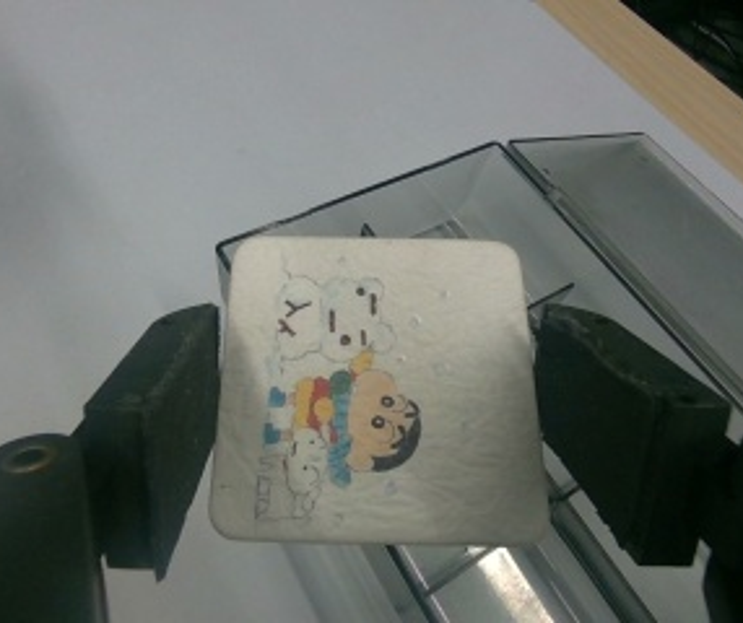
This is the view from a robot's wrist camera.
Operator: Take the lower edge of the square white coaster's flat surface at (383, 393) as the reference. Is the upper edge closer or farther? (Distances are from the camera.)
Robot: Farther
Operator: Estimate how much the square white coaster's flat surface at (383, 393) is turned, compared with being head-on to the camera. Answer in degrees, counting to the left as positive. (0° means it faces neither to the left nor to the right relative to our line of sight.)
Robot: -5
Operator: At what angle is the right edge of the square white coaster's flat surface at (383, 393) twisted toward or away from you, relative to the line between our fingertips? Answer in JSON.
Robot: {"direction": "none", "degrees": 0}
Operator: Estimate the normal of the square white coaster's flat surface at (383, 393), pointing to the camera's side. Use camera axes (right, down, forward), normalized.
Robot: [0.07, -0.35, -0.93]
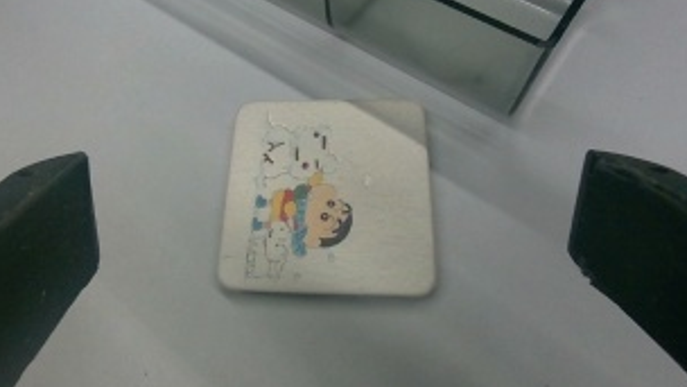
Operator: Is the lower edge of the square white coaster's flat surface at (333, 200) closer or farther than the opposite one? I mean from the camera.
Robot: Closer
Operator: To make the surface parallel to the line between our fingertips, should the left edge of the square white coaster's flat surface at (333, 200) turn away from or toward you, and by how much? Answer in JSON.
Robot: {"turn": "toward", "degrees": 8}
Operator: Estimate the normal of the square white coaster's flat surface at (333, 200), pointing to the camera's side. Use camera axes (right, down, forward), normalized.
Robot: [-0.03, -0.32, -0.95]
